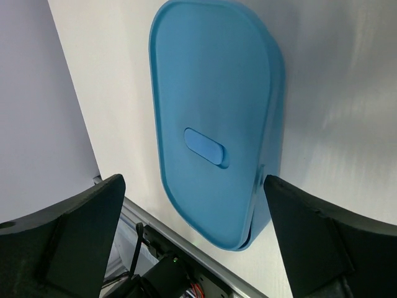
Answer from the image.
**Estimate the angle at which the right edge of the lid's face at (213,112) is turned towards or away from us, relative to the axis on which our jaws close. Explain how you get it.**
Normal (right, down, forward): x=-0.69, y=0.37, z=-0.62
Line between the fingertips: x=1.00, y=0.01, z=0.00
Result: Towards by 43°.

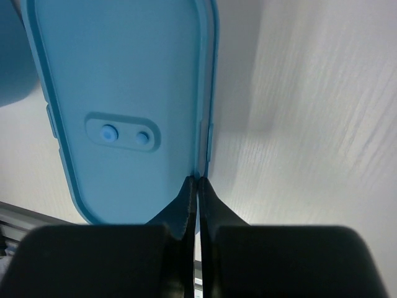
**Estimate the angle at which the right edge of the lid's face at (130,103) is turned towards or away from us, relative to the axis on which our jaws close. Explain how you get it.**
Normal (right, down, forward): x=-0.23, y=0.44, z=-0.87
Line between the fingertips: x=1.00, y=-0.01, z=-0.01
Result: Towards by 13°.

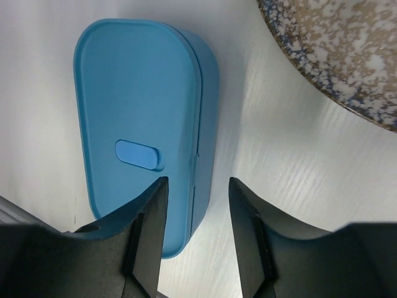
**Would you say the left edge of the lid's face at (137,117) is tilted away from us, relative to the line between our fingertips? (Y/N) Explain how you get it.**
Normal (right, down, forward): x=-0.42, y=0.31, z=-0.85
Line between the fingertips: x=1.00, y=-0.01, z=-0.01
Result: Y

